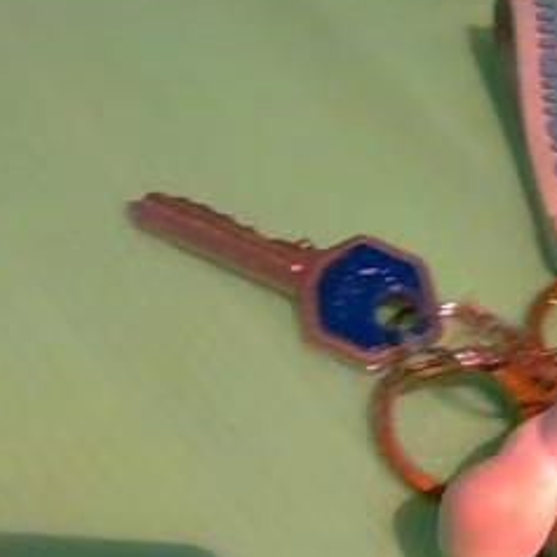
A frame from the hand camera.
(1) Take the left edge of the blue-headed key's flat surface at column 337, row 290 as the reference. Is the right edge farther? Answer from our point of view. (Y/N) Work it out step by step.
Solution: Normal (right, down, forward): (0.11, -0.62, -0.78)
Result: Y
